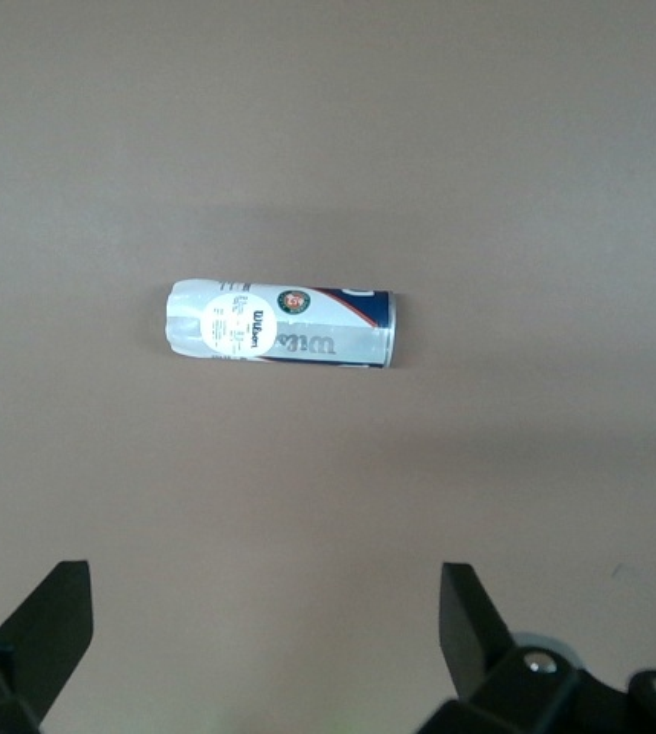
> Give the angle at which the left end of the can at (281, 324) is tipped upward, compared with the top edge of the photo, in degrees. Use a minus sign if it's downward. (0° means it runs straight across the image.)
3
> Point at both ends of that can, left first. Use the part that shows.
(166, 318) and (395, 331)
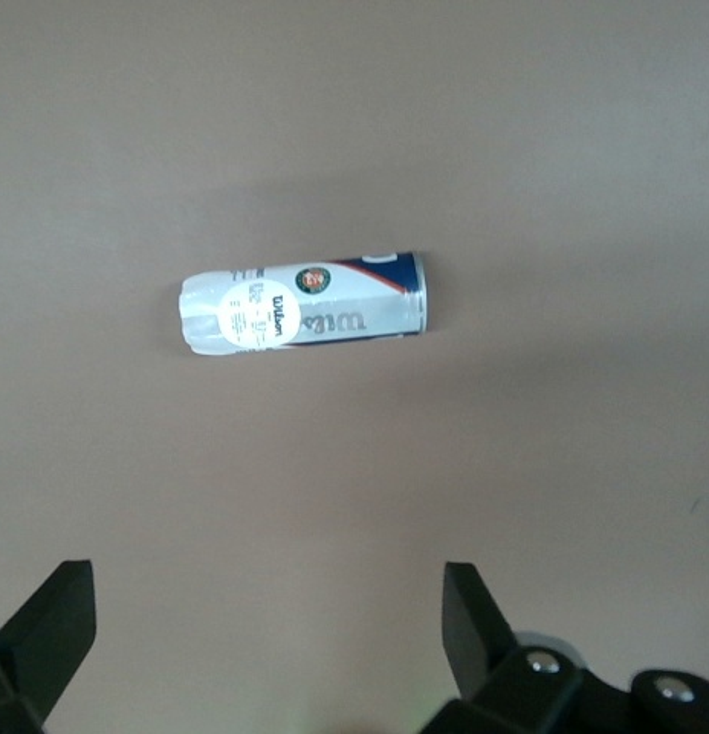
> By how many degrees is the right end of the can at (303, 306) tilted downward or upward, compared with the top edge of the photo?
8° up
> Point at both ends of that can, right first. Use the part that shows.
(426, 289) and (181, 323)
